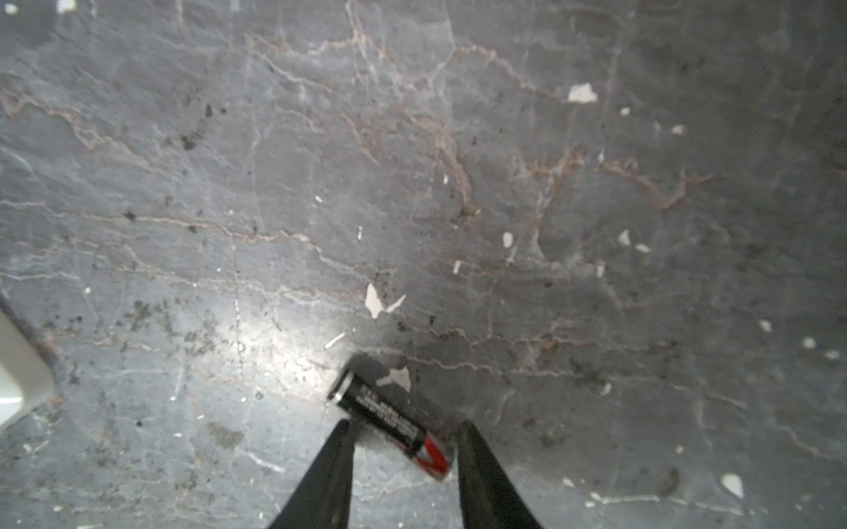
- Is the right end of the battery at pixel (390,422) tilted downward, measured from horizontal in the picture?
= yes
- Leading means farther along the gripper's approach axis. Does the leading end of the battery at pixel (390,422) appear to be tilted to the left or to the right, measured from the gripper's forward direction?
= left
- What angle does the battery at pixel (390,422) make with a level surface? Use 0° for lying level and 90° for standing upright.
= 5°
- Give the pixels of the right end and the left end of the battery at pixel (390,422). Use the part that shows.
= (449,468) and (336,380)
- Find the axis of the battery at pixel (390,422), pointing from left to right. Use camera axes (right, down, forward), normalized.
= [0.81, 0.59, 0.03]
